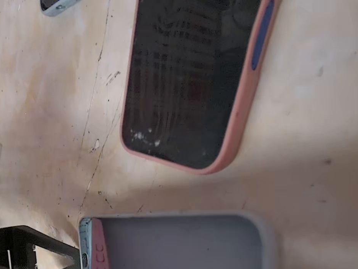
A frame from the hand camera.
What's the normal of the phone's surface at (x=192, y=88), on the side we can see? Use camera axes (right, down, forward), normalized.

(-0.64, -0.08, -0.76)

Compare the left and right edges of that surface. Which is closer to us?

Right

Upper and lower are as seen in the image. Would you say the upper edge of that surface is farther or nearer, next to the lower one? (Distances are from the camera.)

Farther

